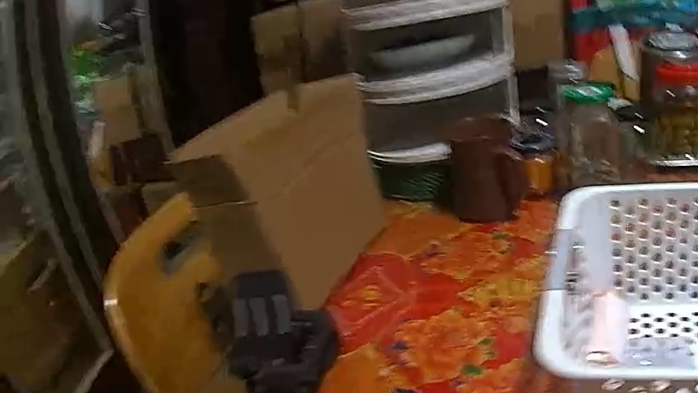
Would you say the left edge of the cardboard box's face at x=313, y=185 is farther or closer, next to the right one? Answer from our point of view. closer
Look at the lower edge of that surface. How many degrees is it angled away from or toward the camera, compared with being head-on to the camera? toward the camera by 2°
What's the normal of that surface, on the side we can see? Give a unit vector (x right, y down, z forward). [0.81, -0.01, -0.59]
